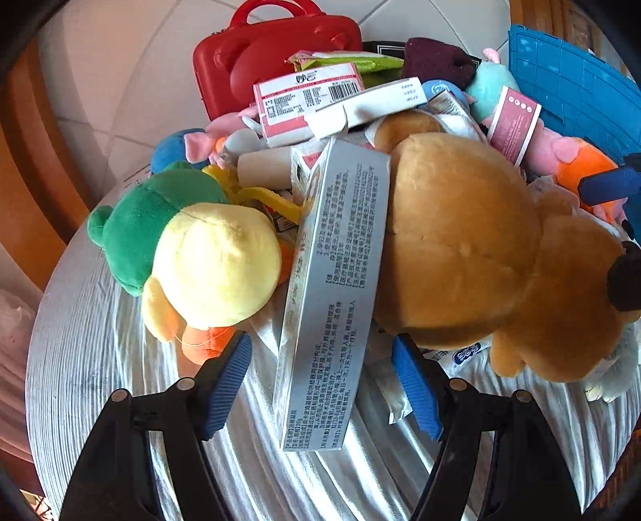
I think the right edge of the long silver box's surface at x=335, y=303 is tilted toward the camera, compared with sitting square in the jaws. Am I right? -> No.
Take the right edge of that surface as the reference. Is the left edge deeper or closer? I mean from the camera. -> Closer.
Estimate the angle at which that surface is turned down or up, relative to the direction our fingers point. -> Up by 15°.
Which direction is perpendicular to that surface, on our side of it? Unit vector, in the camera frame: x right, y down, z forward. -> x=0.22, y=-0.03, z=-0.97
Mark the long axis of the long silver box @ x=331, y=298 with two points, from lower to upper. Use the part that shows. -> x=304, y=455 and x=353, y=139
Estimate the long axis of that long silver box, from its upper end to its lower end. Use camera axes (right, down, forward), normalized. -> x=-0.15, y=0.99, z=-0.07
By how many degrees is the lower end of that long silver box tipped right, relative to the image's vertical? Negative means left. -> -9
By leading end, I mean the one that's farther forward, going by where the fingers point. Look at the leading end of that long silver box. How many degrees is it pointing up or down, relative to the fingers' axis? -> Up by 73°.
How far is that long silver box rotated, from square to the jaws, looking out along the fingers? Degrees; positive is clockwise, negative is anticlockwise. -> 9
